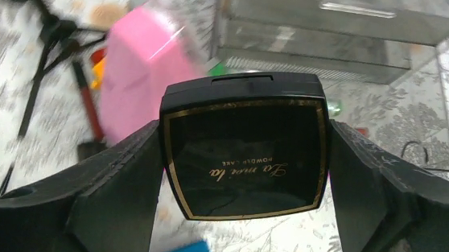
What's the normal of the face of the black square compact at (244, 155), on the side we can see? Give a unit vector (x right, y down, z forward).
x=-0.02, y=0.55, z=-0.83
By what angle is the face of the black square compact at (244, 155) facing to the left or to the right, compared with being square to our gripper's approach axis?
4 degrees to the right
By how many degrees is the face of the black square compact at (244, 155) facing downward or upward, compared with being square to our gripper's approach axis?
23 degrees upward
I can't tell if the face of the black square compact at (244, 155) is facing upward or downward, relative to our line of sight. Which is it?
Downward
